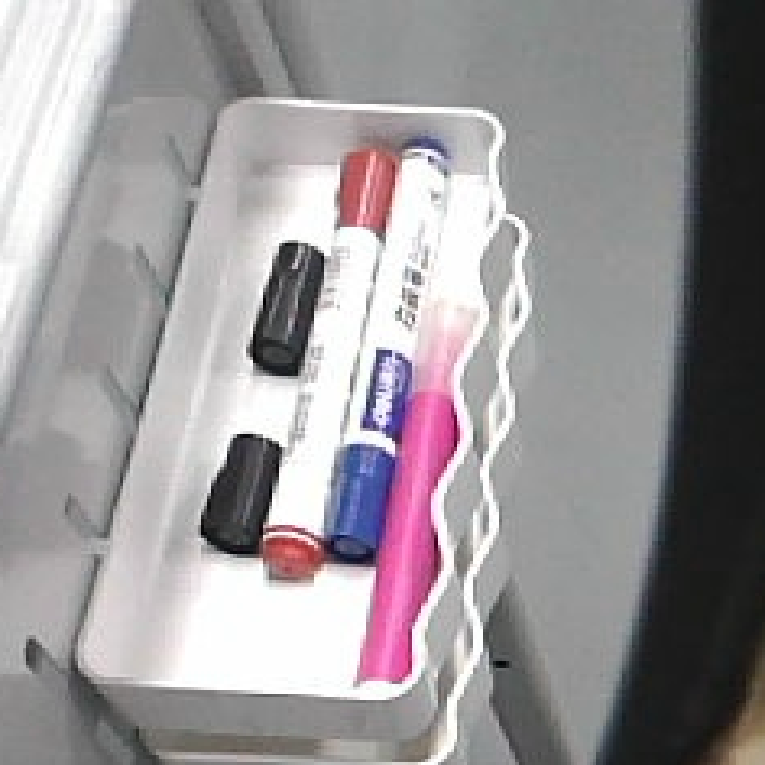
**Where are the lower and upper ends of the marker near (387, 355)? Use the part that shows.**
(345, 560) and (430, 140)

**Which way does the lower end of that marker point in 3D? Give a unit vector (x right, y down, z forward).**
x=-0.17, y=0.76, z=-0.63

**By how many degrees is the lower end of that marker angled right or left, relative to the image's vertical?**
11° left.

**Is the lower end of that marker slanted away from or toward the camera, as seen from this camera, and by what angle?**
40° toward.

